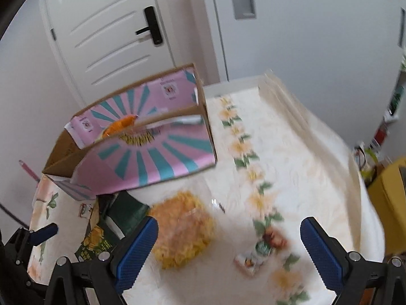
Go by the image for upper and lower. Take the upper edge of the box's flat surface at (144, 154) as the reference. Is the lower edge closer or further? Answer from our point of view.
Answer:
further
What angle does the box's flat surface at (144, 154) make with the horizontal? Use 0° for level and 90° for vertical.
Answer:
88 deg
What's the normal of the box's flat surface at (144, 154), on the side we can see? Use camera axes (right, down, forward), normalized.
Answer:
x=0.12, y=0.71, z=-0.70
